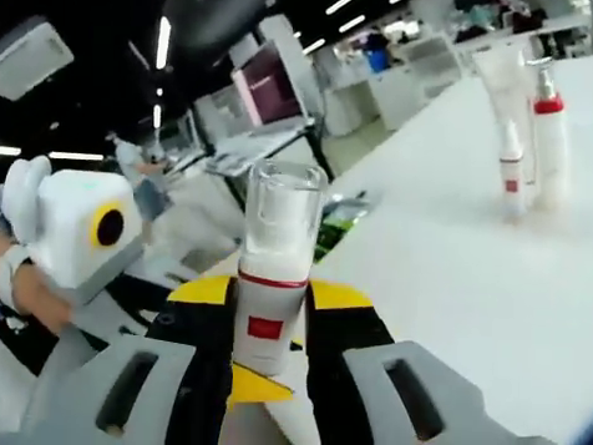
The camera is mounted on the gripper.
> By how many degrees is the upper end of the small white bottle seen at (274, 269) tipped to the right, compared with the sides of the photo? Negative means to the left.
10
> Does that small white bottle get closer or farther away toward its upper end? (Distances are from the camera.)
closer
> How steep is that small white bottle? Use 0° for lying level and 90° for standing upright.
54 degrees
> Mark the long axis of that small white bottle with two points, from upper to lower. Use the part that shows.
(291, 163) and (255, 373)
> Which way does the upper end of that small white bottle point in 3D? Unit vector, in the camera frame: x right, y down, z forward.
[0.15, -0.95, -0.26]
